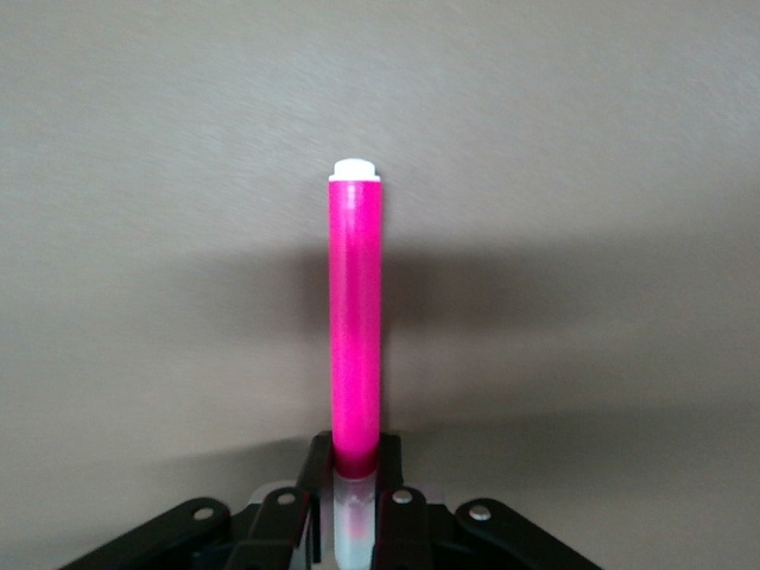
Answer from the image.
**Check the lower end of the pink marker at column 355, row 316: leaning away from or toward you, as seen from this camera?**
Away.

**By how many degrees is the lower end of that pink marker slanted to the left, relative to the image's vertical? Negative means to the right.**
1

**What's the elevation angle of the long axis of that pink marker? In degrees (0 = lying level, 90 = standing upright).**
2°.

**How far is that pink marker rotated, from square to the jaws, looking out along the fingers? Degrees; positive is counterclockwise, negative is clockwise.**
-2

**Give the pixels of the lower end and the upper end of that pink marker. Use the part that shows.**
column 354, row 479 and column 357, row 159

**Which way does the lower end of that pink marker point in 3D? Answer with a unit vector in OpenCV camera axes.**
(-0.02, 0.98, 0.21)

